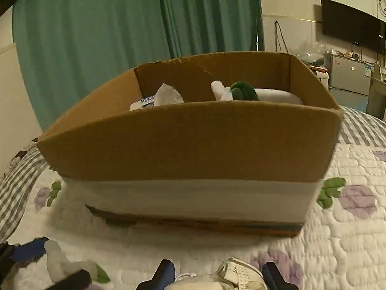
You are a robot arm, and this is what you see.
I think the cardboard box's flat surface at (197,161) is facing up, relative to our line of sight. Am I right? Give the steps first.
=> Normal (right, down, forward): (-0.23, 0.59, -0.77)
Result: no
